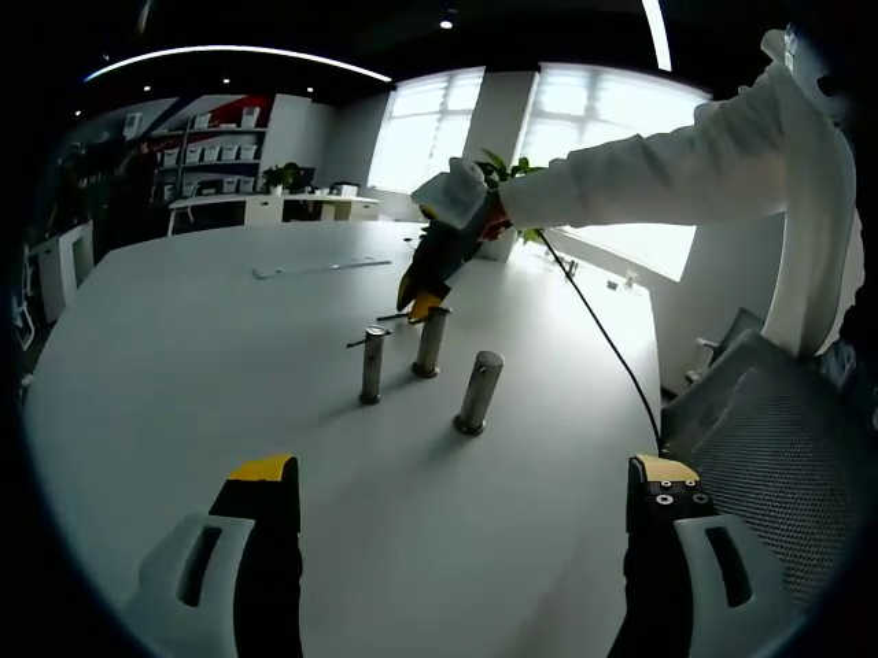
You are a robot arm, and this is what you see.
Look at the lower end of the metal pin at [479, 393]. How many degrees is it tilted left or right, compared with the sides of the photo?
Left by 18 degrees.
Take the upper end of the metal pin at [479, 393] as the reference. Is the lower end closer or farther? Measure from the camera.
Farther.
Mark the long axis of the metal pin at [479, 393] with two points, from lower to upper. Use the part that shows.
[465, 433] and [492, 352]
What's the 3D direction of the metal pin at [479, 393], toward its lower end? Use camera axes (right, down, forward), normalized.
x=-0.18, y=0.88, z=0.43
